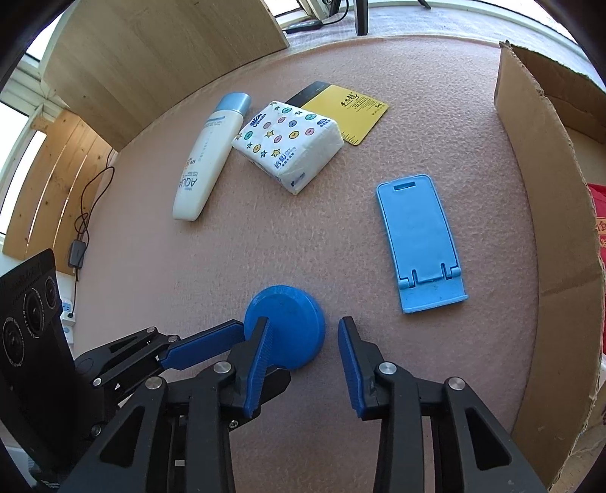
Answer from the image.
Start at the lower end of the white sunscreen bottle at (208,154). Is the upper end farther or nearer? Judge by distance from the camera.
Farther.
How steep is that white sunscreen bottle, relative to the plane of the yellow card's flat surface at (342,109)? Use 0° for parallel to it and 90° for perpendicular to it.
2°.
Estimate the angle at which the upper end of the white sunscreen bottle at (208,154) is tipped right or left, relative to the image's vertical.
25° right.
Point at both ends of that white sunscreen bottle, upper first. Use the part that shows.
(242,91) and (182,221)
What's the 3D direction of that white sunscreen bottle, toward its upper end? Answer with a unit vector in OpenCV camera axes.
(0.27, -0.95, 0.13)
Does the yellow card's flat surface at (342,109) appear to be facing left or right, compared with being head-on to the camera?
Left.
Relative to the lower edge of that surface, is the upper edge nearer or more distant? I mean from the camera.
More distant.
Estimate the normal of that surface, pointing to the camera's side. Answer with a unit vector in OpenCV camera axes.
(-0.41, -0.27, -0.87)
